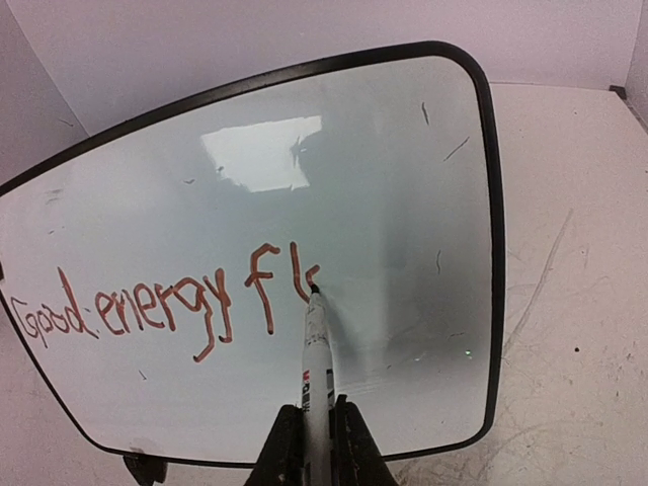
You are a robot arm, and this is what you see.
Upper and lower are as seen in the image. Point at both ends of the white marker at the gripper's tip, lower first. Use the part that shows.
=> column 318, row 485 and column 315, row 284
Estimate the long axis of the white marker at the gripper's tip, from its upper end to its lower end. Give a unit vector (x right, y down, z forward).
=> (0.03, 0.32, -0.95)
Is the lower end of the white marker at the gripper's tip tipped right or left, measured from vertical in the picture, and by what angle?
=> 1 degree right
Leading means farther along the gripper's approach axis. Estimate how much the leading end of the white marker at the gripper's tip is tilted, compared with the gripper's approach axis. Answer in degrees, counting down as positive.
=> 7
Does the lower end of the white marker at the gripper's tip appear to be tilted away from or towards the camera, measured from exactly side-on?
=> Towards the camera
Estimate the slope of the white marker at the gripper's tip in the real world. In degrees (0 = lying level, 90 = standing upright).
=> 32 degrees
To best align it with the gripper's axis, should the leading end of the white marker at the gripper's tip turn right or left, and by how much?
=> Turn it 1 degree right
